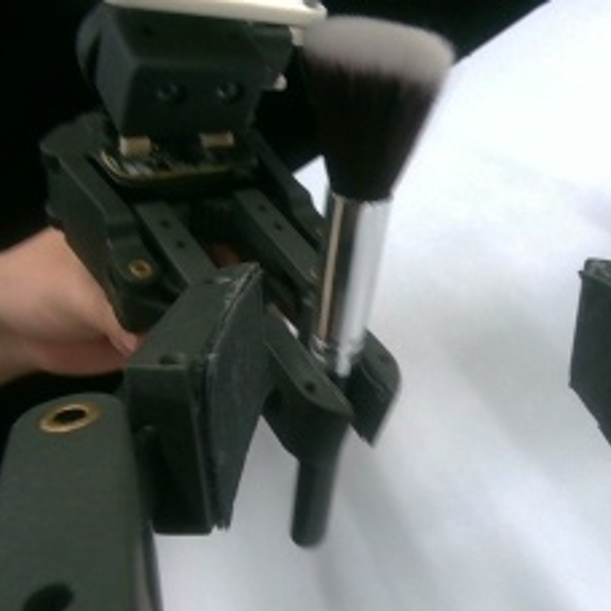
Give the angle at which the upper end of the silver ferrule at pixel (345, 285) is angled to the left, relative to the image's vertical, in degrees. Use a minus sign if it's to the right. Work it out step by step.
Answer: Ends: upper (357, 195); lower (334, 374)
Result: -7
